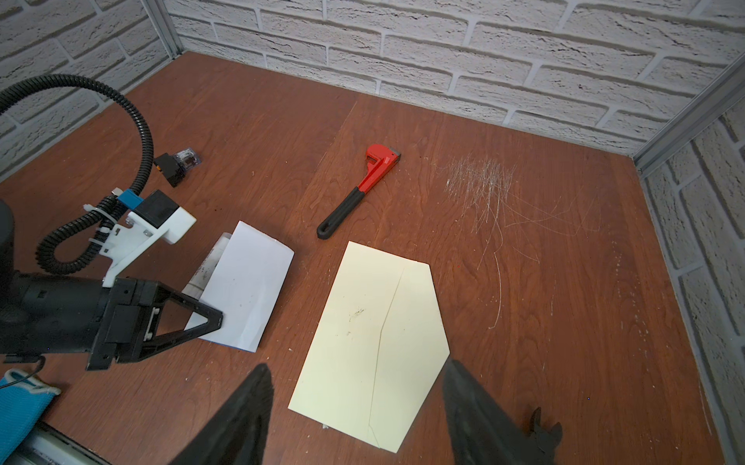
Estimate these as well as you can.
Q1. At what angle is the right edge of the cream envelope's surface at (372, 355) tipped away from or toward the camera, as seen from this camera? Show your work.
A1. Normal (right, down, forward): (0.06, -0.54, -0.84)
Result: Away by 4°

